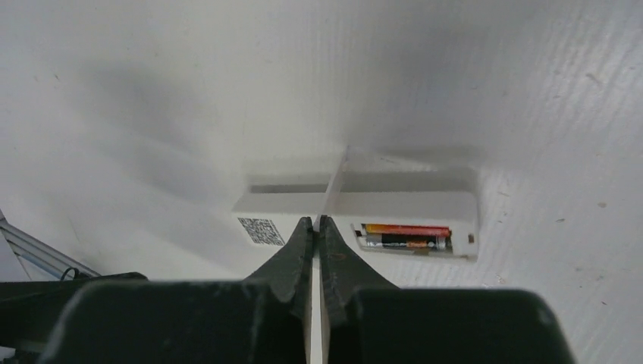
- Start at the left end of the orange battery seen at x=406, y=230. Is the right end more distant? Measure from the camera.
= no
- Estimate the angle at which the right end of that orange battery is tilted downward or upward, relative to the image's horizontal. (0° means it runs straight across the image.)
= down by 2 degrees
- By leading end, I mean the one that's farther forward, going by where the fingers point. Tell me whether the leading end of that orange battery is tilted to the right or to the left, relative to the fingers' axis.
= left
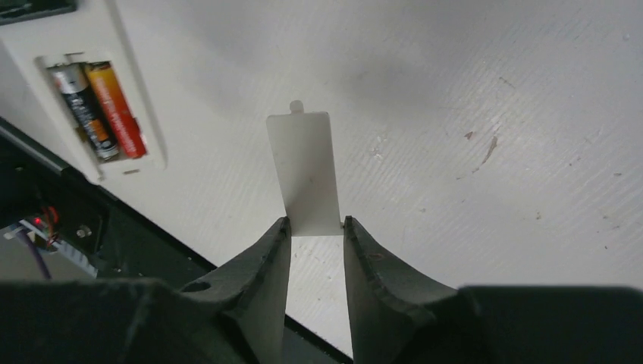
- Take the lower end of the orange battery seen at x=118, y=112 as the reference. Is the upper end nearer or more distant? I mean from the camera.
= nearer
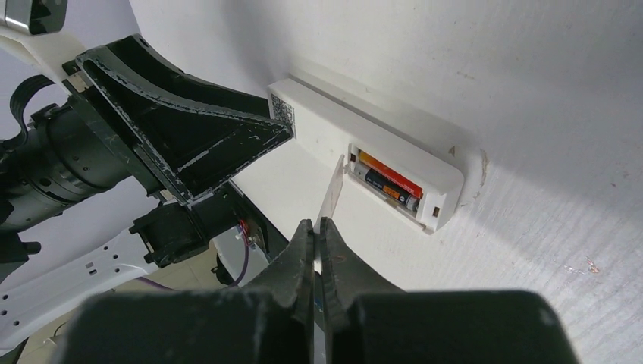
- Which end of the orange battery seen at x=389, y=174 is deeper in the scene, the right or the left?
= left
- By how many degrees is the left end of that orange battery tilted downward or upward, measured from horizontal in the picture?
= up by 33 degrees
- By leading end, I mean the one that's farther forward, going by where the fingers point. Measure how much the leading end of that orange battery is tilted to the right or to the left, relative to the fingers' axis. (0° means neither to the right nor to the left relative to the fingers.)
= left by 37 degrees
